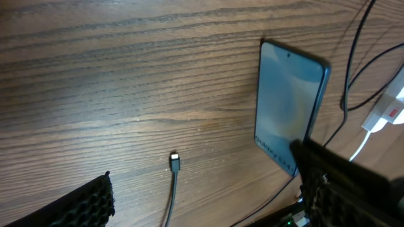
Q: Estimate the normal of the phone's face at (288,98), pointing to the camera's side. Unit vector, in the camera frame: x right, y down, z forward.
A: x=-0.85, y=0.38, z=-0.36
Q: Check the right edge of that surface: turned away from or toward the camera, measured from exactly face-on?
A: toward the camera
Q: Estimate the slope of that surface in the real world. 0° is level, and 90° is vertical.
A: 86°
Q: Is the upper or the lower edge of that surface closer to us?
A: the upper edge
